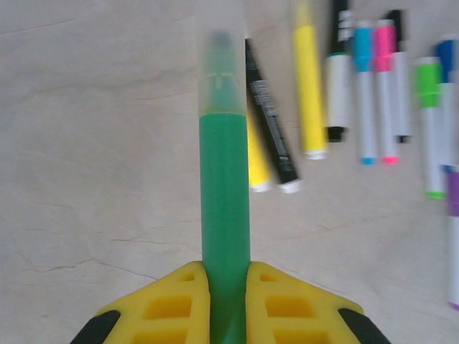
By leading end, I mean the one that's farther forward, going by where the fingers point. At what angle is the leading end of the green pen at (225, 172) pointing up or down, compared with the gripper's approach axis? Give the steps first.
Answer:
Ends: upper (221, 0); lower (229, 343)
Axis, lower to upper (right, down, forward): [-0.02, -1.00, 0.08]
Fingers: [-0.02, -0.44, 0.90]
Result: Up by 60°.
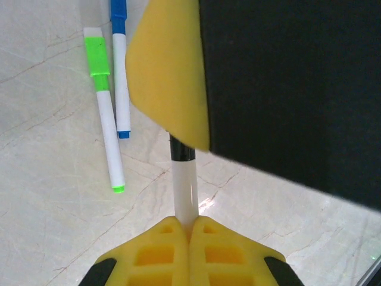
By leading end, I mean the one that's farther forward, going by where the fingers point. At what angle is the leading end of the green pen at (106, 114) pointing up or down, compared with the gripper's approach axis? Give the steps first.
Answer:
Ends: upper (94, 27); lower (118, 192)
Axis, lower to upper (right, down, forward): [-0.10, -0.98, -0.15]
Fingers: [-0.02, -0.44, 0.90]
Result: Up by 73°.
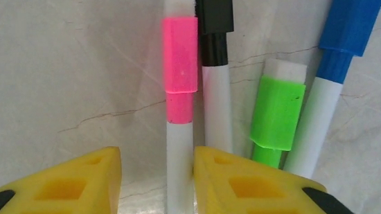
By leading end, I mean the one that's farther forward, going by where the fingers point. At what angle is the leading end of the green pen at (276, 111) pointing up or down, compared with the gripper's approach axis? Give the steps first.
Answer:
Ends: upper (287, 61); lower (264, 164)
Axis, lower to upper (right, down, forward): [0.20, -0.96, -0.20]
Fingers: [-0.11, -0.59, 0.80]
Result: Up by 67°.
